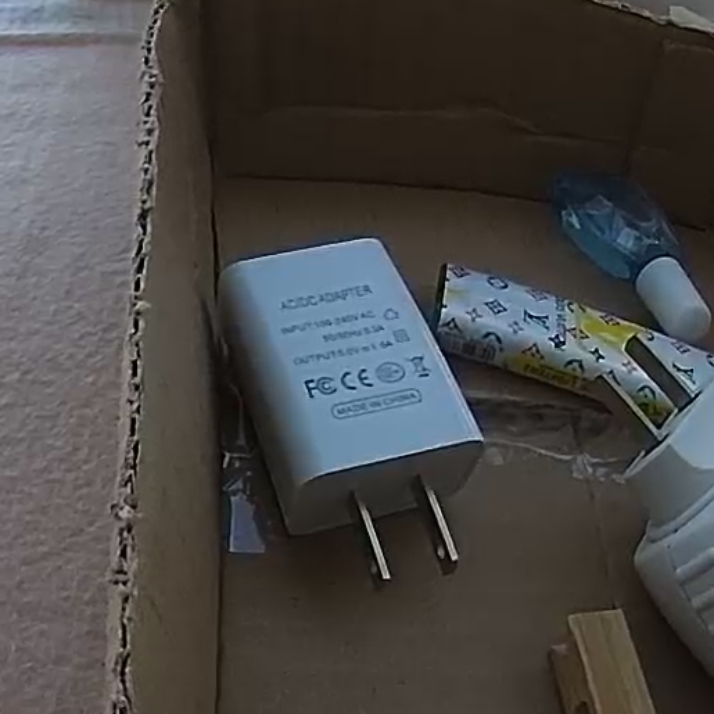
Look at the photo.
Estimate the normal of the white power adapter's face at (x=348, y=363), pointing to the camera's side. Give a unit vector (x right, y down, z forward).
[0.16, -0.58, -0.80]
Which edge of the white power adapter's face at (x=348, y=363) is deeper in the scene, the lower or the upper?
the upper edge
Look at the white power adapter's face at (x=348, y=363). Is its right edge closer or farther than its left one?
farther
